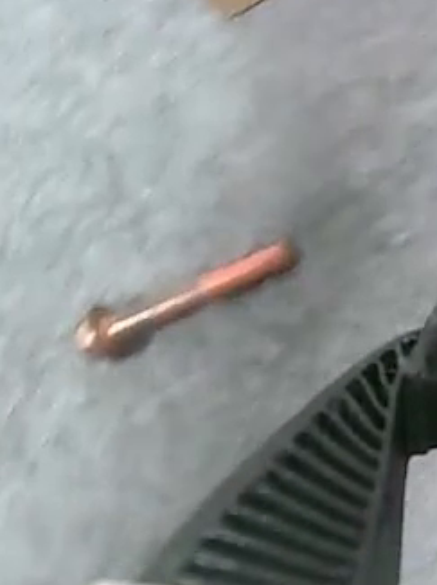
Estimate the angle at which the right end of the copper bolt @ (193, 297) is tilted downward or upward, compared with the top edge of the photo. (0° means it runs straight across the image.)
26 deg up
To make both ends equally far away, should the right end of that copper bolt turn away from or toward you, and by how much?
turn it 27 deg away from me
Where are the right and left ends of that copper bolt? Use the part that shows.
(294, 248) and (81, 352)
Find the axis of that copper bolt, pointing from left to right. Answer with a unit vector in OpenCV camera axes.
(0.81, -0.42, -0.42)
